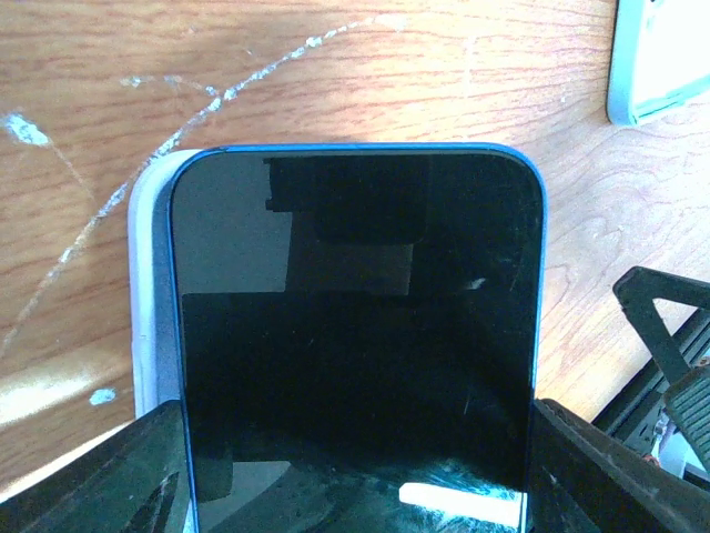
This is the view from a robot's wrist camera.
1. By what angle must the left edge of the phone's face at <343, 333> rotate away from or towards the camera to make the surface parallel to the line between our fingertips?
Turn it away from the camera by 2 degrees.
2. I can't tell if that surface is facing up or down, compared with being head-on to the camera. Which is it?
Down.
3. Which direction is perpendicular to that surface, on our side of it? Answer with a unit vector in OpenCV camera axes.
[0.03, 0.16, -0.99]
